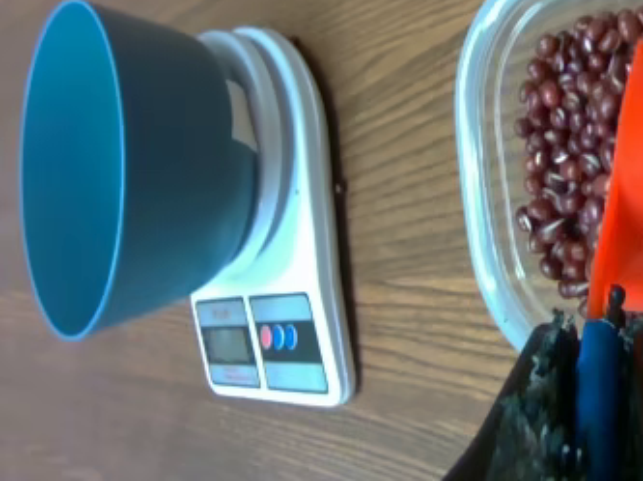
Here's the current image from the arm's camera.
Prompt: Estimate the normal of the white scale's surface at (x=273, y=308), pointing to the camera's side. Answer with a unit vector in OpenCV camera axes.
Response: [-0.84, 0.20, -0.50]

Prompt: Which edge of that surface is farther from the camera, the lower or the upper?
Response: lower

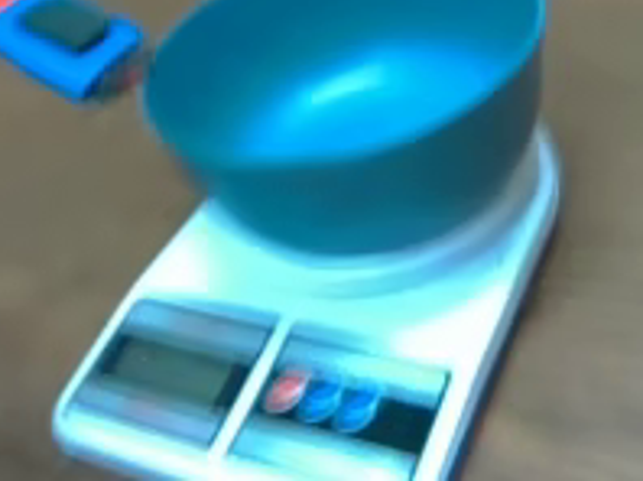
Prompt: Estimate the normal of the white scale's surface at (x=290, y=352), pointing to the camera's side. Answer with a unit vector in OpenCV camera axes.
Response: [-0.27, -0.68, -0.68]

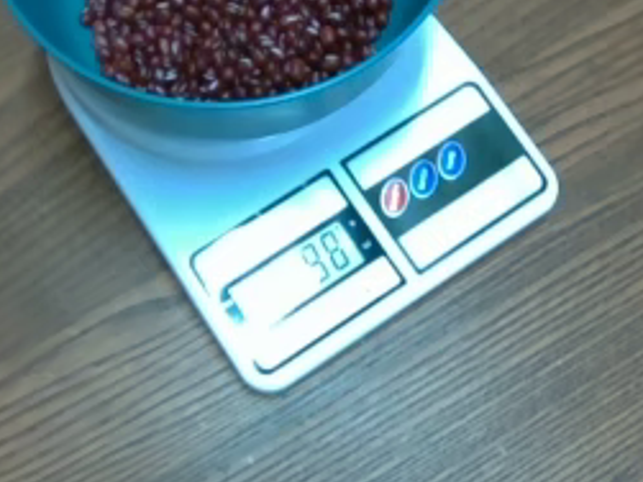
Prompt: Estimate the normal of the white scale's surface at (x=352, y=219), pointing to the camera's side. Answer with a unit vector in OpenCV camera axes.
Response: [0.08, -0.23, -0.97]

